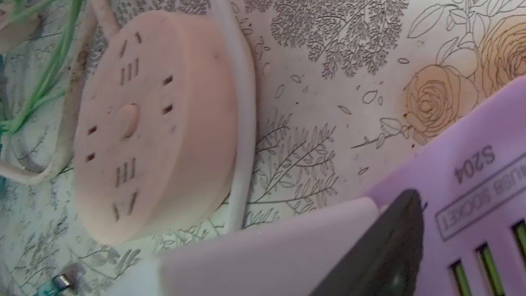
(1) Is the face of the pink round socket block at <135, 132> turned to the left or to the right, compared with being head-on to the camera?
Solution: left
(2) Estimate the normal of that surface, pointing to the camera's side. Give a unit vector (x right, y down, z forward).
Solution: (-0.84, 0.03, -0.54)
